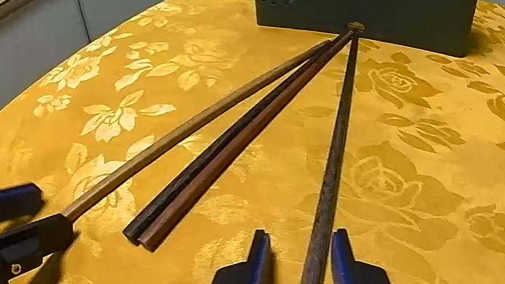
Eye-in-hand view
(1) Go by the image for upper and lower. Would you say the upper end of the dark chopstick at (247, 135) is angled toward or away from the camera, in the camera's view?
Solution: Away.
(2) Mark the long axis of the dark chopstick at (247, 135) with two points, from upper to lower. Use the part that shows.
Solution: (356, 29) and (144, 247)
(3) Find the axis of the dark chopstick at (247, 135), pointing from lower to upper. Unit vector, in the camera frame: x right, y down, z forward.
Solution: [0.54, -0.58, 0.61]
